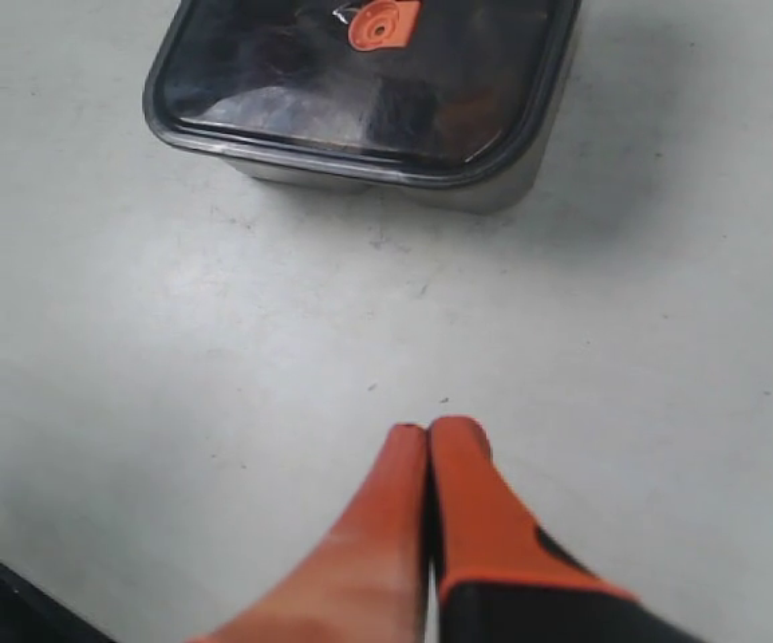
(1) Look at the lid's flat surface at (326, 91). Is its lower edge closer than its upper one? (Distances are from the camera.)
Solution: yes
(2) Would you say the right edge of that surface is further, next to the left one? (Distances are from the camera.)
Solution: no
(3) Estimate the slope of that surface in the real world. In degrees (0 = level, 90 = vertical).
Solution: 3°
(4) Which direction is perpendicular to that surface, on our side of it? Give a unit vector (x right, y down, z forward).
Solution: x=-0.34, y=-0.24, z=-0.91
